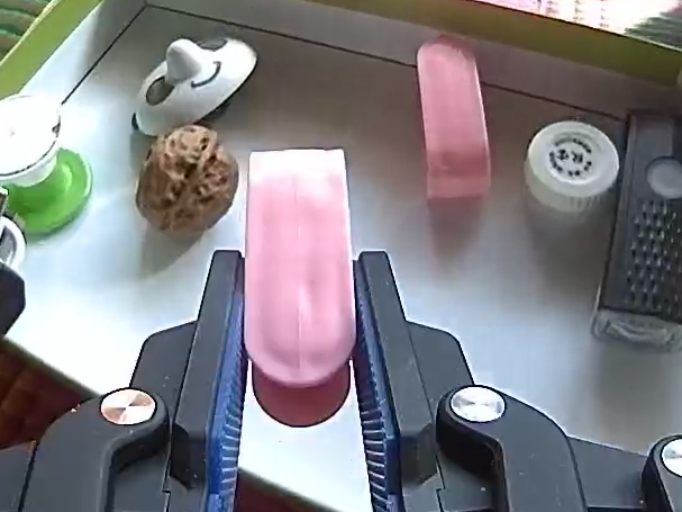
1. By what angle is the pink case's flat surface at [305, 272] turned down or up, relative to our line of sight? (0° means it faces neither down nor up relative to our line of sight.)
24° up
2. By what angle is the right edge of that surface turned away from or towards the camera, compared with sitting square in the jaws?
6° towards the camera
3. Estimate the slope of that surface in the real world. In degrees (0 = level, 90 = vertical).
4°
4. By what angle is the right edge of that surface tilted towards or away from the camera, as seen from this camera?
5° towards the camera
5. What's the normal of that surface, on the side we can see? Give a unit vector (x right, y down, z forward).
[-0.04, -0.42, -0.91]
